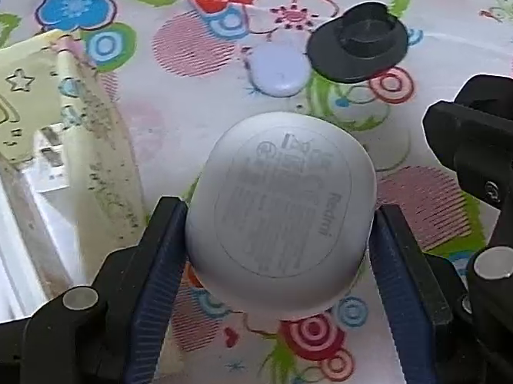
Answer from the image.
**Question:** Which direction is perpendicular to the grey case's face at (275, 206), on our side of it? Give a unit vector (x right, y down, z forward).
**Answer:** (-0.03, -0.28, -0.96)

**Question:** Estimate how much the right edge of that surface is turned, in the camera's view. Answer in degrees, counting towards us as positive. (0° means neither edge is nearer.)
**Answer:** 0

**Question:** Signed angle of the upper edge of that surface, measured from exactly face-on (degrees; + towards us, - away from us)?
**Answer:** -15

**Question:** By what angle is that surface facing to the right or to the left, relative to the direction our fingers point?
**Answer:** 1° left

